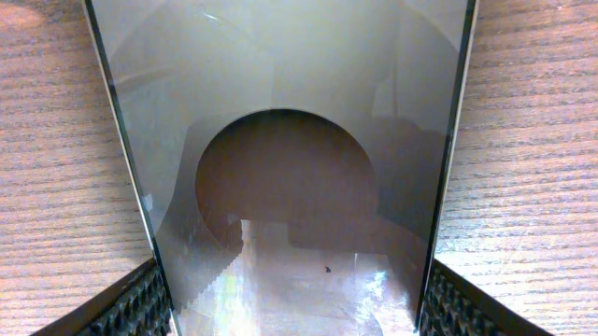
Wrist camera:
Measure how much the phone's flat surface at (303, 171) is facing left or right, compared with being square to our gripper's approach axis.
1° left
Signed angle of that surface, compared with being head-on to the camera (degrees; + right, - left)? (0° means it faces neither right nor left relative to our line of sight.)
-1
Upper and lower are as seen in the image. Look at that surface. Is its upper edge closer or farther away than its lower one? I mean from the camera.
closer
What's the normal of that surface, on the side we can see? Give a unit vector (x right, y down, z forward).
(-0.03, 0.38, -0.93)
